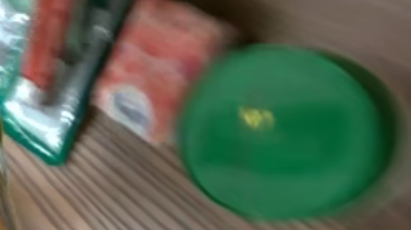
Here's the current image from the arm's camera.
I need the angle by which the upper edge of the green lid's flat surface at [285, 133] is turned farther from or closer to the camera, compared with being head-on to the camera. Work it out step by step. Normal (right, down, forward): x=-0.47, y=0.01, z=-0.88
Result: 2 degrees closer
